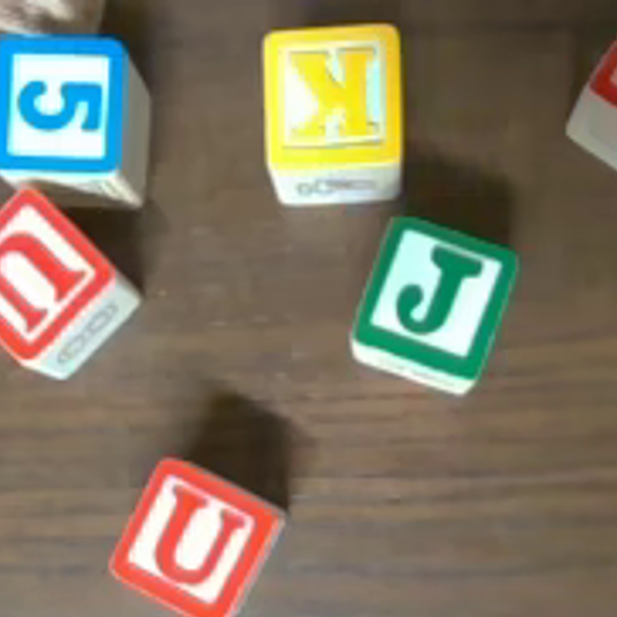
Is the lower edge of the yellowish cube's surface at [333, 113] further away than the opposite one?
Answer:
No
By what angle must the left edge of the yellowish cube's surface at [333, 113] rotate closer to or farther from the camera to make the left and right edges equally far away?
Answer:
Turn it closer to the camera by 3°
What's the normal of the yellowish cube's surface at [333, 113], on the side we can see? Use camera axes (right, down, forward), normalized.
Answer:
[-0.06, -0.16, -0.99]
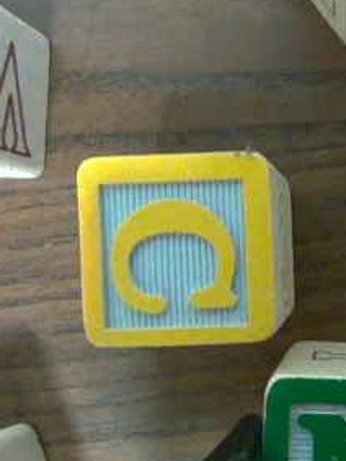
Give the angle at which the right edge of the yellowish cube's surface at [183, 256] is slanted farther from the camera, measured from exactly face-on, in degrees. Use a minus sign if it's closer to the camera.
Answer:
-17
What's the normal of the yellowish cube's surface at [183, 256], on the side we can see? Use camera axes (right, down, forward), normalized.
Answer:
[-0.31, -0.02, -0.95]
